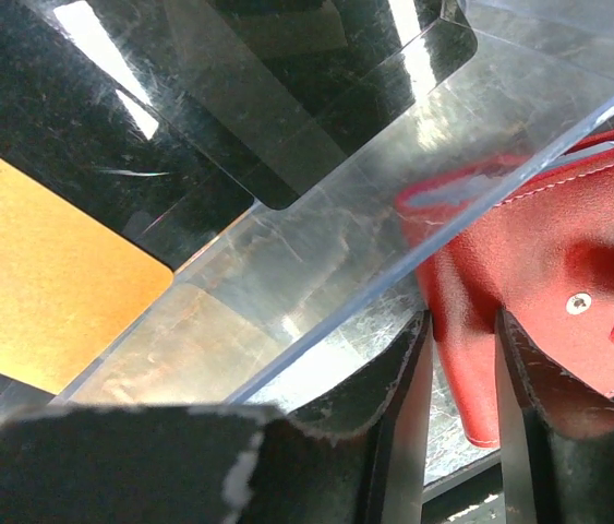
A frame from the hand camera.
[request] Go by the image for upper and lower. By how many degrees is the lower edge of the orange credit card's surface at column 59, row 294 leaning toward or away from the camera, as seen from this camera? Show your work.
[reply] Normal (right, down, forward): x=0.30, y=0.27, z=-0.92
Result: away by 19°
